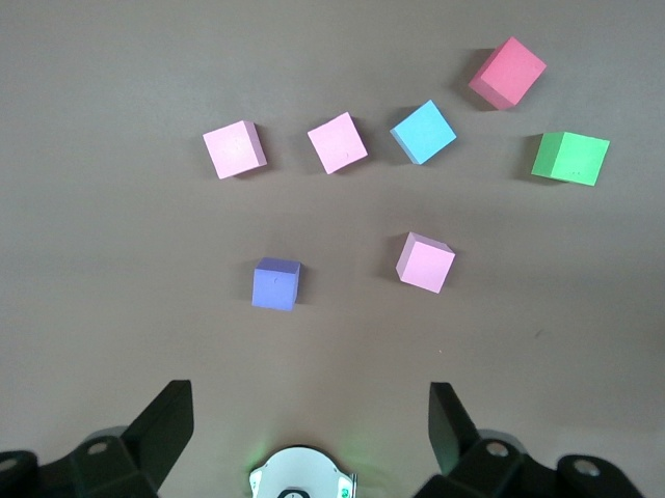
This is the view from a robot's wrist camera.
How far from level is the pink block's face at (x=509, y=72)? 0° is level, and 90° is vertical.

1°

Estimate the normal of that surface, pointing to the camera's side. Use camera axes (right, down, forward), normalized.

[-0.06, 0.24, -0.97]

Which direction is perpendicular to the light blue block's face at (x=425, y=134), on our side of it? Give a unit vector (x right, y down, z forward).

[-0.04, 0.23, -0.97]

